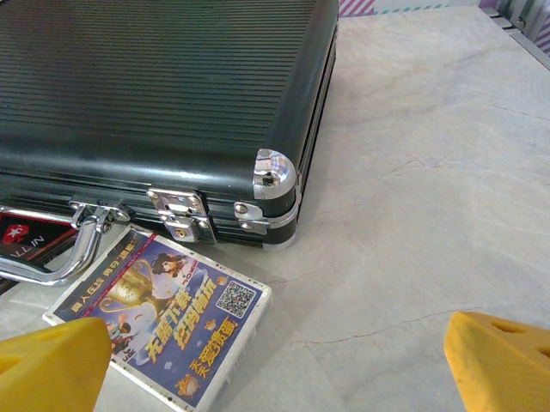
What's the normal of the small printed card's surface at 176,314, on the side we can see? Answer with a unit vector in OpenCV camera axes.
(-0.06, -0.62, -0.78)

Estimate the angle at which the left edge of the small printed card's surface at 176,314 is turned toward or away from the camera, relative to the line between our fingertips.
Away by 3°.

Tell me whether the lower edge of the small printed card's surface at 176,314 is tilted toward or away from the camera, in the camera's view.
Toward.

